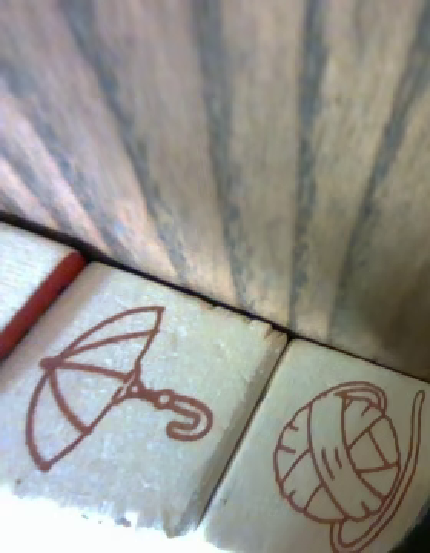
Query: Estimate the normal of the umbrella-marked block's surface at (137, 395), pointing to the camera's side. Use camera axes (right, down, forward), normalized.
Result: (-0.22, -0.21, -0.95)
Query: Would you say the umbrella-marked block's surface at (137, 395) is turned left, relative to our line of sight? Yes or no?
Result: yes
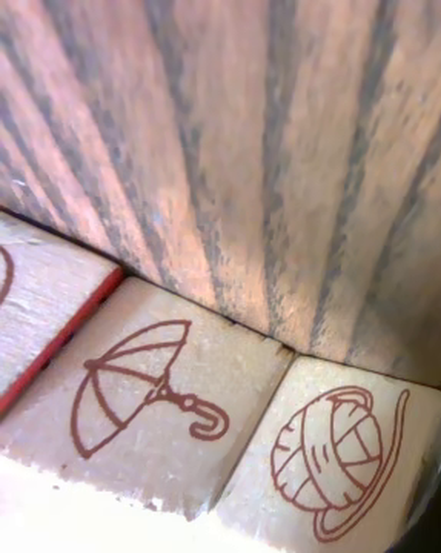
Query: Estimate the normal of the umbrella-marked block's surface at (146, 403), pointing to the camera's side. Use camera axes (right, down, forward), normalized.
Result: (0.01, -0.35, -0.94)
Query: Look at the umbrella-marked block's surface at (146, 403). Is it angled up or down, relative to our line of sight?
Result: up
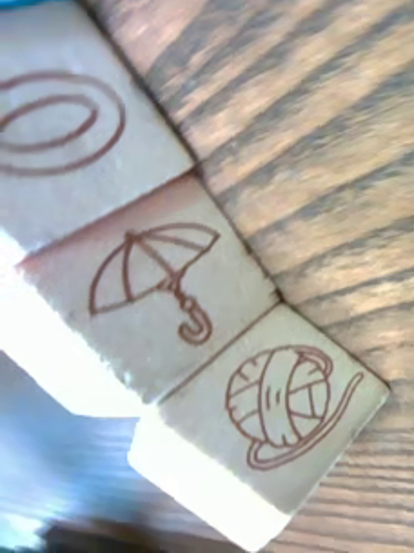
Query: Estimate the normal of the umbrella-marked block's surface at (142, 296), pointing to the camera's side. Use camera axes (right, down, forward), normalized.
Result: (0.48, -0.09, -0.87)
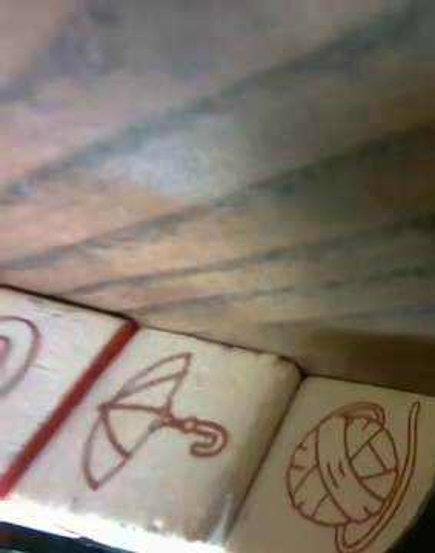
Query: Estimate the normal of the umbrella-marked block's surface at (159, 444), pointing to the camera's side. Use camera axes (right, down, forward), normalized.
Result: (-0.29, -0.46, -0.84)
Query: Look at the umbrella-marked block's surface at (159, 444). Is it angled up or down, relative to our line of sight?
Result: up
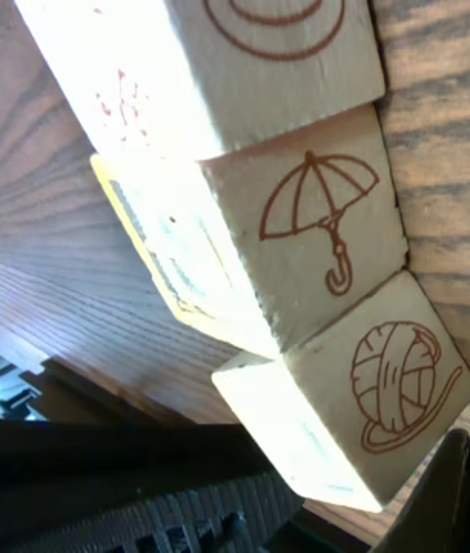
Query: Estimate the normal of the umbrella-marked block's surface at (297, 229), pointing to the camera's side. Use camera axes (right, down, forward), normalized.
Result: (0.55, 0.16, -0.82)
